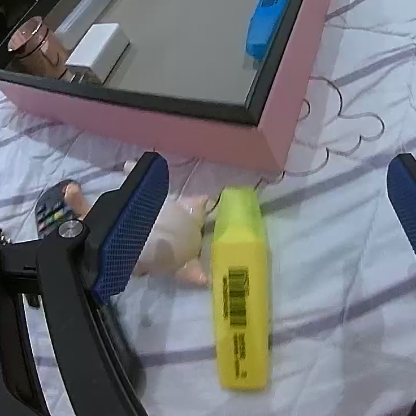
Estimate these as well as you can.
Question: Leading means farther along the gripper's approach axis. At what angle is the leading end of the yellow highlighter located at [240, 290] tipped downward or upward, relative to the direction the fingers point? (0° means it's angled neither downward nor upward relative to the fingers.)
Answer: 35° up.

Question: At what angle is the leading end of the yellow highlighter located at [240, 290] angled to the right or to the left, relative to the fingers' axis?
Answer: 4° left.

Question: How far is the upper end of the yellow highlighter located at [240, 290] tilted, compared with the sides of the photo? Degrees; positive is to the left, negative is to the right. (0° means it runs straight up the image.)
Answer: 2

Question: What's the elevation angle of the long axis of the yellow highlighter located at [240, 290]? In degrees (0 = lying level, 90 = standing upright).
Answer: 3°.

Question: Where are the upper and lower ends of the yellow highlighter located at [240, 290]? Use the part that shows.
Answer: [238, 186] and [246, 391]

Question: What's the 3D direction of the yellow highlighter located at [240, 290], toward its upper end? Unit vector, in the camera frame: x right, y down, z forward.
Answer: x=0.03, y=-0.95, z=0.30

